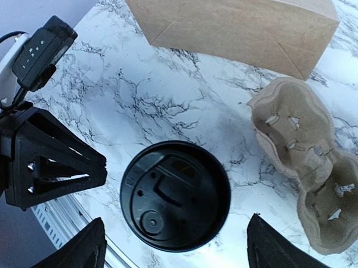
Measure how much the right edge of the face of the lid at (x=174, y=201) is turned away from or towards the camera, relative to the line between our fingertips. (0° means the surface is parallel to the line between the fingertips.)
Towards by 14 degrees
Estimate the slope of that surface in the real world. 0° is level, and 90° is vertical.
2 degrees
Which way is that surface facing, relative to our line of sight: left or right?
Left
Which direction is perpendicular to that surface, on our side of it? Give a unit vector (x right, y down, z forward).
x=-0.23, y=-0.19, z=-0.95
